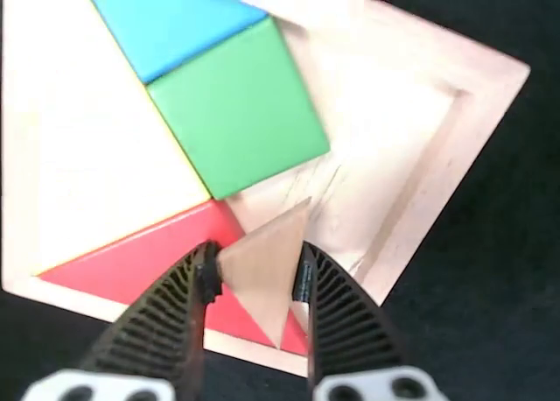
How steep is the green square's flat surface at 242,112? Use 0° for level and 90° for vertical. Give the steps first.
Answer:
Normal (right, down, forward): [-0.02, 0.45, -0.89]
Up: [-0.01, 0.48, -0.88]
Result: 2 deg
